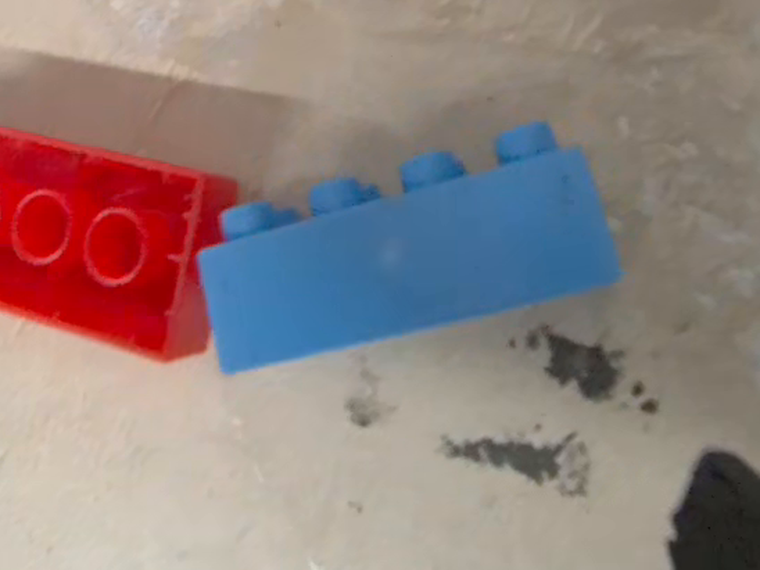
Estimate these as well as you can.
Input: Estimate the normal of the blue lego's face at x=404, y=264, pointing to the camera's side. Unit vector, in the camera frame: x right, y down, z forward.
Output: x=-0.19, y=0.02, z=-0.98
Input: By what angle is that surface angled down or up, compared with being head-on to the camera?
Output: 0 degrees
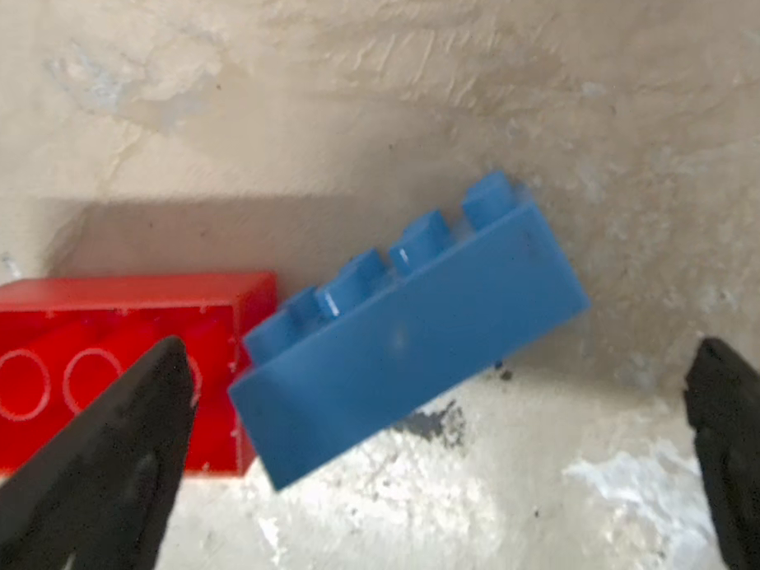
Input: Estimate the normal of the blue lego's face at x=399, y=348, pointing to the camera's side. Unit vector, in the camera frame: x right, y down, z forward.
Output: x=-0.15, y=0.34, z=-0.93
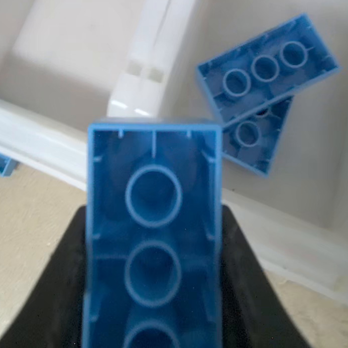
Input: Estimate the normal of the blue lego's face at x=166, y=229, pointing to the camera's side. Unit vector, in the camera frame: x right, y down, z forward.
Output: x=0.11, y=0.16, z=-0.98
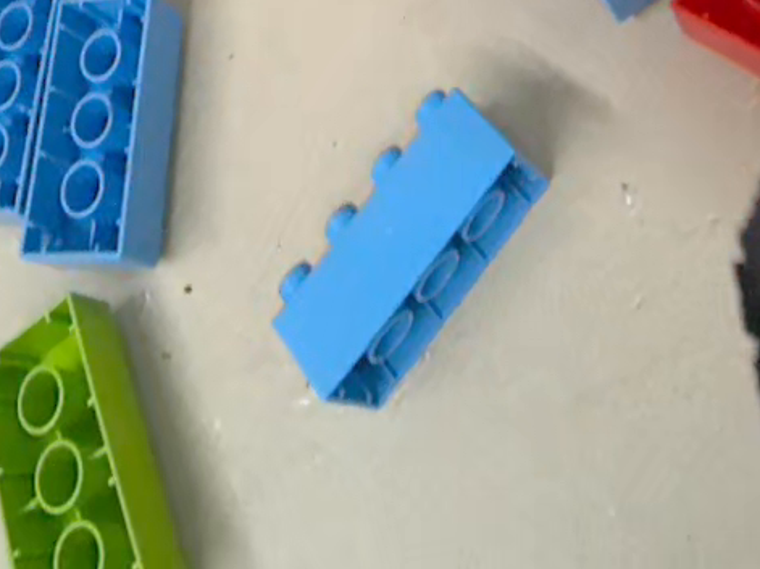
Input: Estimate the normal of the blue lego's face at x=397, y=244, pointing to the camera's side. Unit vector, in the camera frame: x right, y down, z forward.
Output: x=-0.37, y=-0.12, z=-0.92
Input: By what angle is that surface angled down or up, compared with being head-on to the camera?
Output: 9 degrees up
